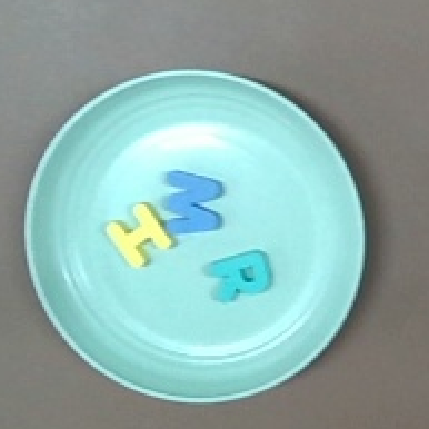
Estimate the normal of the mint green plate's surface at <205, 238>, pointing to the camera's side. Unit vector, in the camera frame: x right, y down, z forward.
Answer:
x=-0.18, y=0.15, z=-0.97
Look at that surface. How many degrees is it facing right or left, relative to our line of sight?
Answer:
left by 11°
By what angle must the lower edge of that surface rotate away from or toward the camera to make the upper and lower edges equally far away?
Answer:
turn it toward the camera by 11°
